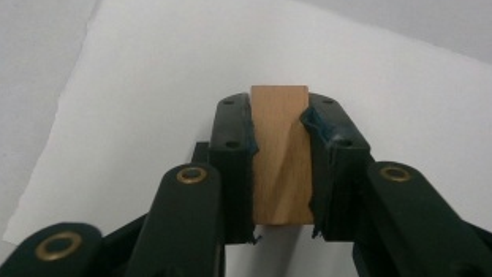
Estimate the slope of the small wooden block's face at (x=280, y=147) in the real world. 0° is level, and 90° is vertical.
3°
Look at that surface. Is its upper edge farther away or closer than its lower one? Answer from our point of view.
farther away
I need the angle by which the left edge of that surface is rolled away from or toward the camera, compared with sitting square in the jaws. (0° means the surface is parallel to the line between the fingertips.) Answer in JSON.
{"direction": "toward", "degrees": 4}
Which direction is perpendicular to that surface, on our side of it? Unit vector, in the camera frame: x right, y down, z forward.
x=0.04, y=-0.23, z=-0.97
